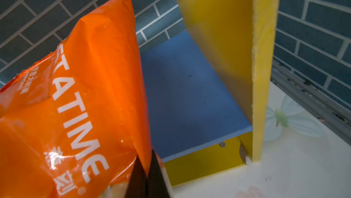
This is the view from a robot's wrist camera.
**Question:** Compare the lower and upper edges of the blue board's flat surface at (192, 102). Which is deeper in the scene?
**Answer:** Upper.

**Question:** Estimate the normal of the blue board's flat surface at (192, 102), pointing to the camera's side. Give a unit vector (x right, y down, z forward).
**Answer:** (-0.30, -0.49, -0.82)

